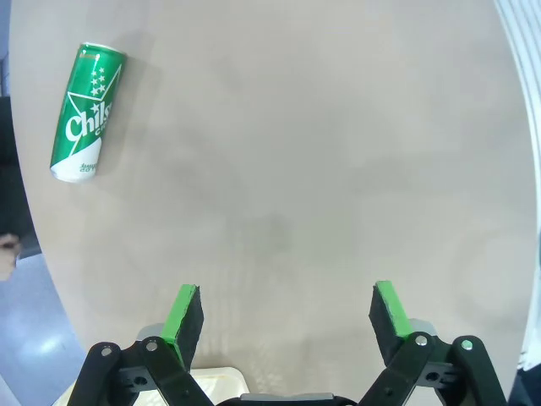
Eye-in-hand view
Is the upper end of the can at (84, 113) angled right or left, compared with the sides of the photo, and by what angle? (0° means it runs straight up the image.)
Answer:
Right by 10 deg
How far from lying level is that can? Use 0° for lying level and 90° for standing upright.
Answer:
2 deg
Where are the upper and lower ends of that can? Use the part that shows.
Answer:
(100, 44) and (74, 182)
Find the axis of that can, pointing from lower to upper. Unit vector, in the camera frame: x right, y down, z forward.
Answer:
(0.25, -0.94, -0.23)
